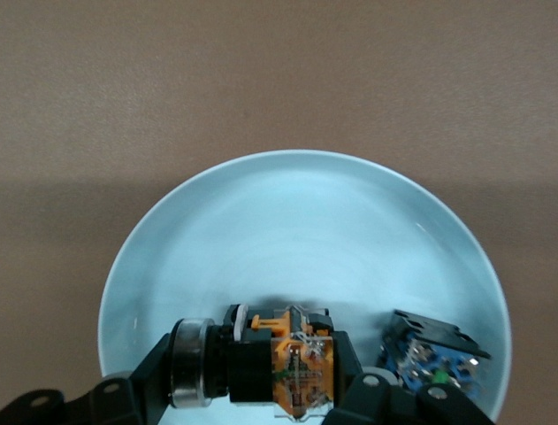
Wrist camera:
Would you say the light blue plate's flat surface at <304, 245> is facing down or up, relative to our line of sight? down
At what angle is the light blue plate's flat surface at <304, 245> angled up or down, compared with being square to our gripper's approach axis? down by 4°
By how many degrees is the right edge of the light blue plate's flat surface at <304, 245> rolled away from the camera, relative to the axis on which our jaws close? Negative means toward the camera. -4
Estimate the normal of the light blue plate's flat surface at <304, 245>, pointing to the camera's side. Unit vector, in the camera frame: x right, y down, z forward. (-0.07, 0.15, -0.99)
